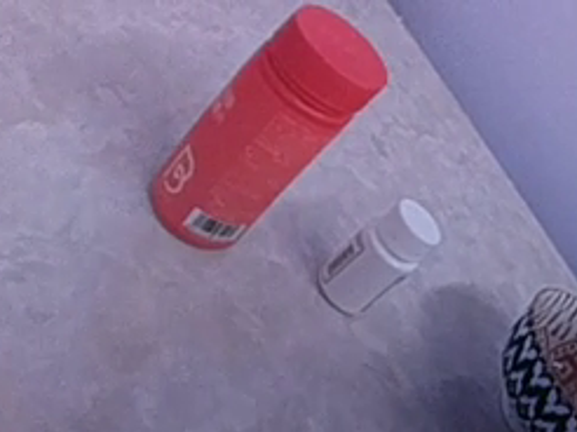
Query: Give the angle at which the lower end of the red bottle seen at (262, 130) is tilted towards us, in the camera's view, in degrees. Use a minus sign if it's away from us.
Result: -28
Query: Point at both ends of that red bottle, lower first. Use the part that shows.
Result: (175, 236) and (357, 31)
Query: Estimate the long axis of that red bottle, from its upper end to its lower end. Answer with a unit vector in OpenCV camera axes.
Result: x=-0.59, y=0.63, z=0.50
